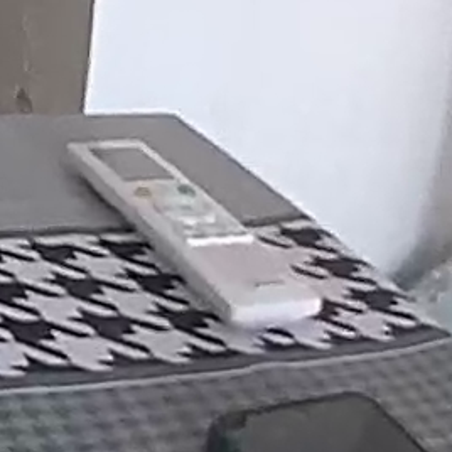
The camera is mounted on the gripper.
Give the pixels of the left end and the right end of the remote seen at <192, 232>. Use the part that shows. <80, 131> and <300, 337>
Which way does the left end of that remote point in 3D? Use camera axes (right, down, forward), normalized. [-0.51, -0.42, 0.75]
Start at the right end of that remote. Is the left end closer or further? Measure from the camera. Further.
